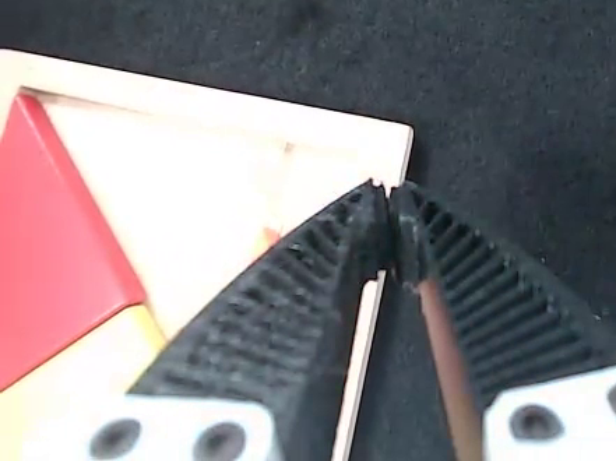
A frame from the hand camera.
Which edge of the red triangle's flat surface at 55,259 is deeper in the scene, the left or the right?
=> Left
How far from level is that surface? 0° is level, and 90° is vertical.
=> 0 degrees
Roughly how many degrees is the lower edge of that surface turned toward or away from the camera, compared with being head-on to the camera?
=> 0 degrees
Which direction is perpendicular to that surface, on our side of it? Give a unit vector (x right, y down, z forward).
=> [-0.25, -0.02, -0.97]
